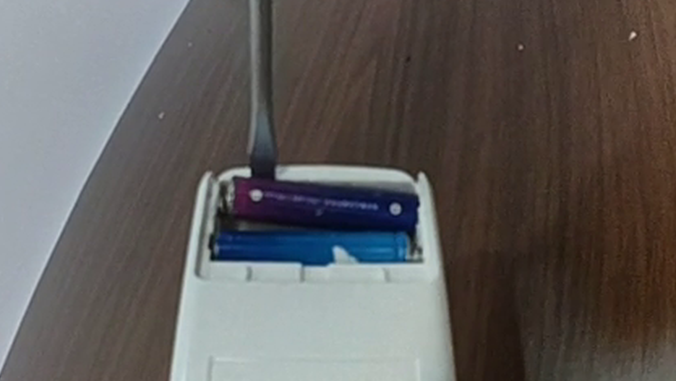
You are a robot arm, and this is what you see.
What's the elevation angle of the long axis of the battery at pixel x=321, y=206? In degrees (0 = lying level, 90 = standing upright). 49°
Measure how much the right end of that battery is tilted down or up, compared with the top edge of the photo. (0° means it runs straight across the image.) 6° down
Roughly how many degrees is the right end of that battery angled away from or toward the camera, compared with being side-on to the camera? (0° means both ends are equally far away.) 3° away
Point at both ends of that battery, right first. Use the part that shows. x=417, y=215 and x=225, y=196
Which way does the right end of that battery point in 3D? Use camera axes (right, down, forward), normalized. x=0.99, y=0.10, z=0.08
